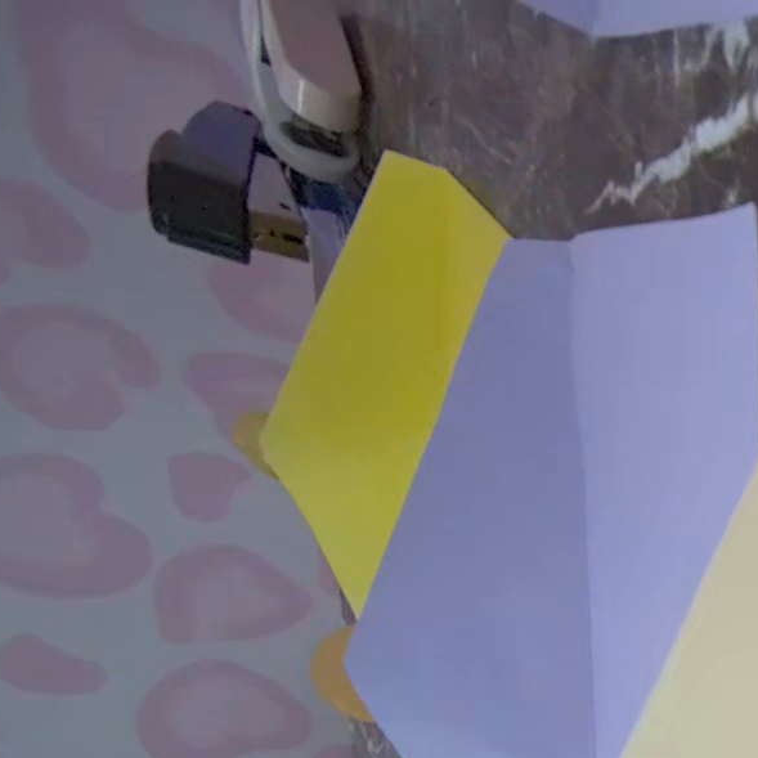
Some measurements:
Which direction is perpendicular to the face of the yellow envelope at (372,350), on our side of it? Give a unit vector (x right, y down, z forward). [-0.51, 0.23, -0.83]
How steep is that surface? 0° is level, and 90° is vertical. 51°.
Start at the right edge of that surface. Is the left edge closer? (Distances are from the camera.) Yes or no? No.
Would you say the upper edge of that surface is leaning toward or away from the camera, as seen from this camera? Toward.
